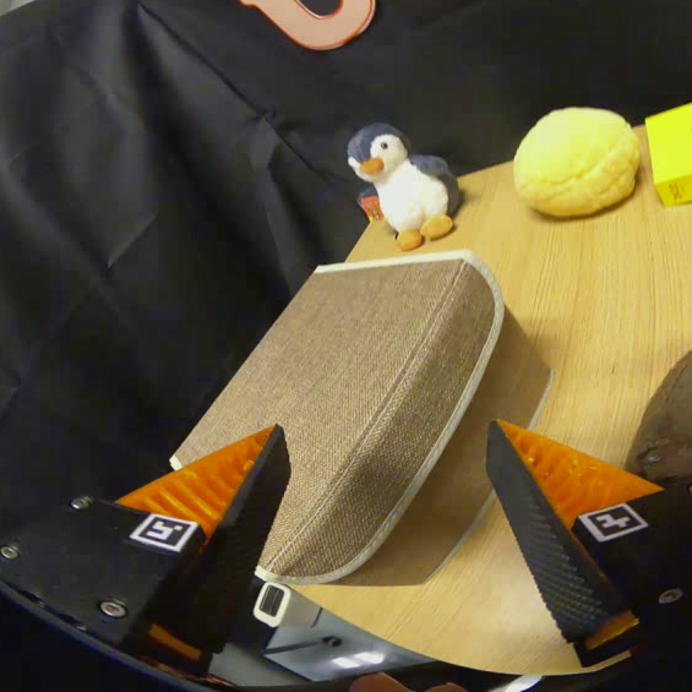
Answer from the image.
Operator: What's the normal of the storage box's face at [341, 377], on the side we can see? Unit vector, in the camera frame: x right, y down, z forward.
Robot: (-0.64, -0.53, -0.56)
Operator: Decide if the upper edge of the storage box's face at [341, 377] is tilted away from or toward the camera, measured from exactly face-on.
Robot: Away.
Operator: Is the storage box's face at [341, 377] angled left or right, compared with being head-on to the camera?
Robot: Left.
